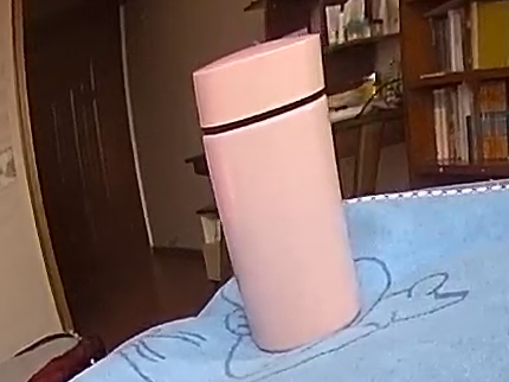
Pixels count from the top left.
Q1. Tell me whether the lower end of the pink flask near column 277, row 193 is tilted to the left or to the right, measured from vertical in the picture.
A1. right

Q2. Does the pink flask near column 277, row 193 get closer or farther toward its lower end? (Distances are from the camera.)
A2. farther

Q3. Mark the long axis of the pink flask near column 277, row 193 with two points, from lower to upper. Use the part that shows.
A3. column 312, row 341 and column 254, row 45

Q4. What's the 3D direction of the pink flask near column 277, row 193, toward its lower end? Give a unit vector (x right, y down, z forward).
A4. [0.27, 0.93, 0.26]

